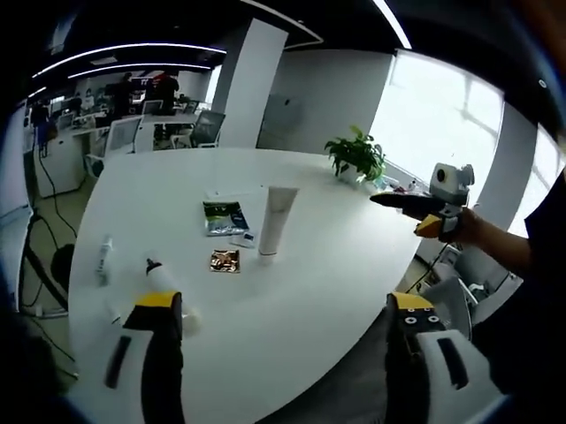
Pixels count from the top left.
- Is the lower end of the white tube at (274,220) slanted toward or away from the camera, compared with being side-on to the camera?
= away
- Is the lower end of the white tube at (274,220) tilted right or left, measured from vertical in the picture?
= left
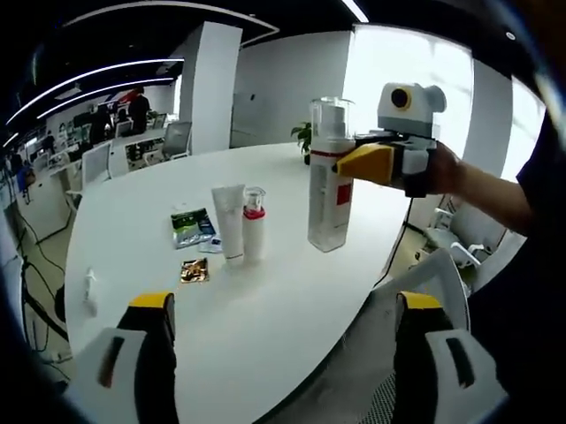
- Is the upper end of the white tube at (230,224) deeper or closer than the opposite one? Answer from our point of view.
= closer
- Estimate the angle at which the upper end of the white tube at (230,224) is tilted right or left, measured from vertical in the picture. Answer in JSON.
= {"direction": "left", "degrees": 6}
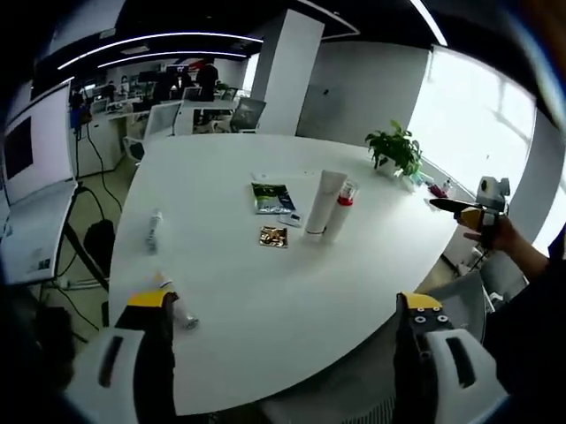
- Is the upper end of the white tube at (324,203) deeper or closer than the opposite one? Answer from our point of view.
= closer
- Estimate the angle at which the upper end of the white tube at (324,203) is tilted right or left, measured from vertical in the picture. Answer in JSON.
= {"direction": "right", "degrees": 20}
